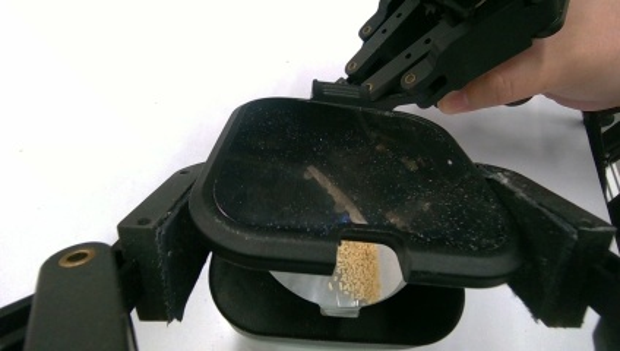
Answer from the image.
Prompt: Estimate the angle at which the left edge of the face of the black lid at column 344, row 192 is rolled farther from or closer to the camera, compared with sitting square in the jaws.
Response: 6 degrees closer

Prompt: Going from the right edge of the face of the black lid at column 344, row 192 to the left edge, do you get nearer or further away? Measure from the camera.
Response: Nearer

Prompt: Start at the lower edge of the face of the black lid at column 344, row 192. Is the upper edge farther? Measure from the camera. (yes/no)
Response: Yes

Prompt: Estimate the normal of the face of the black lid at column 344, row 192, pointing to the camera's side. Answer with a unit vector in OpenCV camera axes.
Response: x=0.10, y=-0.71, z=-0.70

